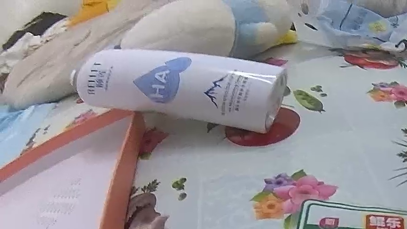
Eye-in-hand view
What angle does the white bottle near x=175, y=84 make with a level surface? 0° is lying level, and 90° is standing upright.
14 degrees

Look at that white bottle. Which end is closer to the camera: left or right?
Right

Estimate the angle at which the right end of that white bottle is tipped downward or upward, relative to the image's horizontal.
8 degrees down

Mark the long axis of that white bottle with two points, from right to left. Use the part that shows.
x=280, y=104 and x=72, y=76

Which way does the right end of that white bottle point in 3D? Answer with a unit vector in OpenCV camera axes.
[0.89, 0.23, -0.38]

